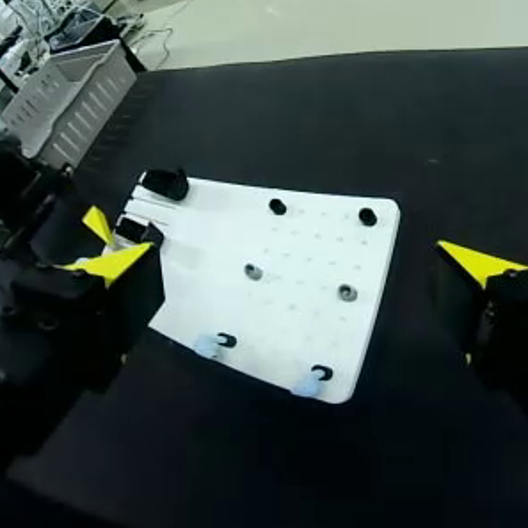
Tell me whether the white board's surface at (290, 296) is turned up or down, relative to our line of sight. Up
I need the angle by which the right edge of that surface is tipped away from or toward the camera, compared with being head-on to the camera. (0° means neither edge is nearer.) 24° toward
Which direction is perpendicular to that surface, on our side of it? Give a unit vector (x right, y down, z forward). x=-0.45, y=-0.33, z=-0.83
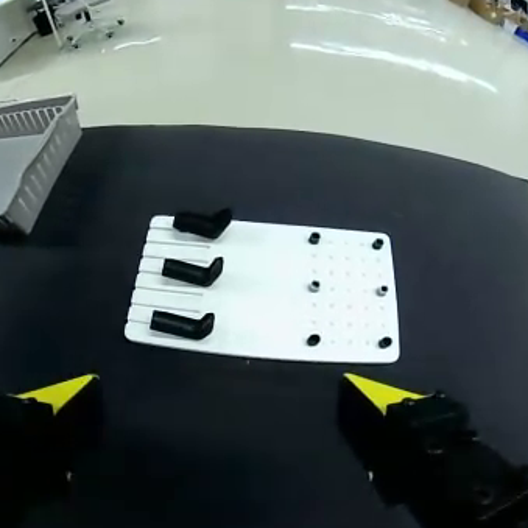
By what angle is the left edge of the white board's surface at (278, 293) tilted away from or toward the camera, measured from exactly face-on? 6° toward
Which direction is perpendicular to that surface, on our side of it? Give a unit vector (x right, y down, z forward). x=0.05, y=-0.44, z=-0.90
